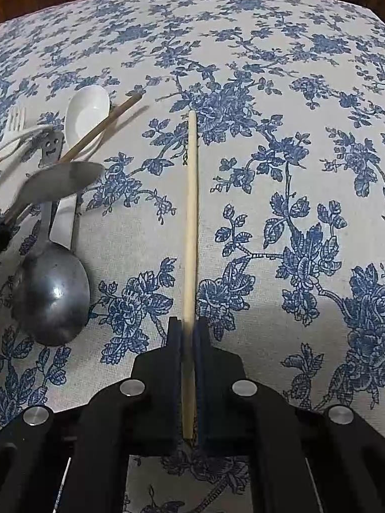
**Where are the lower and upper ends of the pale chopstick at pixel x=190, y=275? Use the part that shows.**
x=186, y=439 and x=193, y=110

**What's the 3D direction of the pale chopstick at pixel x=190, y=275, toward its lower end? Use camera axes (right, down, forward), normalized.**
[-0.01, 0.87, -0.49]

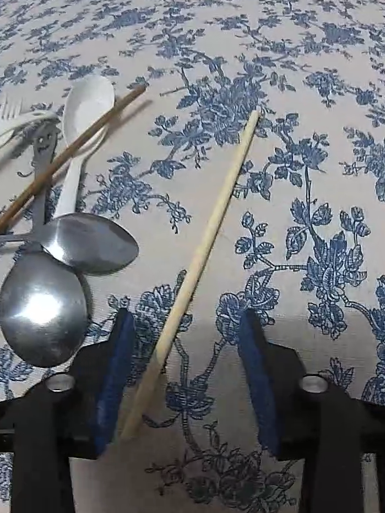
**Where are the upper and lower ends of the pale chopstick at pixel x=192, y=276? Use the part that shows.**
x=257, y=110 and x=124, y=439

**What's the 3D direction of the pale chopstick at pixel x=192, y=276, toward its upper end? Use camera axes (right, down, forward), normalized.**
[0.34, -0.83, 0.45]

